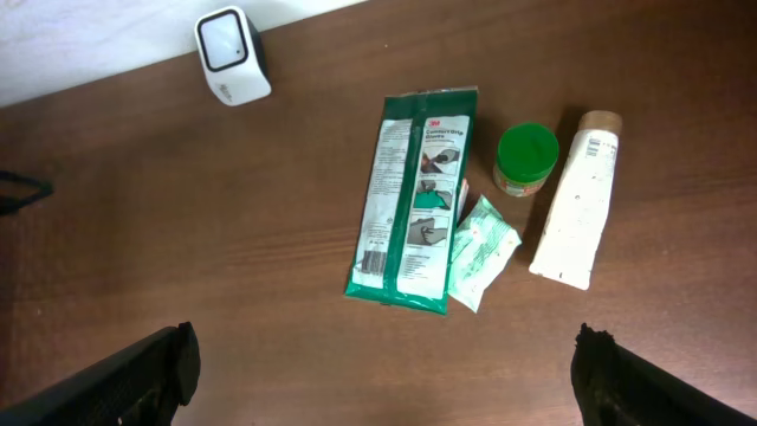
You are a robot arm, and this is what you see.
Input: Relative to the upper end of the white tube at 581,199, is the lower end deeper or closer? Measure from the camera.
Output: closer
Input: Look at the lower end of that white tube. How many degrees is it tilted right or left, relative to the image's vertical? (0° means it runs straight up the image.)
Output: left by 12°
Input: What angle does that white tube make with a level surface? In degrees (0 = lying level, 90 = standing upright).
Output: 6°
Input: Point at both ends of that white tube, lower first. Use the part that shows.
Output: 562,283 and 600,111
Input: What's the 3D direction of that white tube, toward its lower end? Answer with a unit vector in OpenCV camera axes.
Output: (-0.26, 0.96, -0.09)
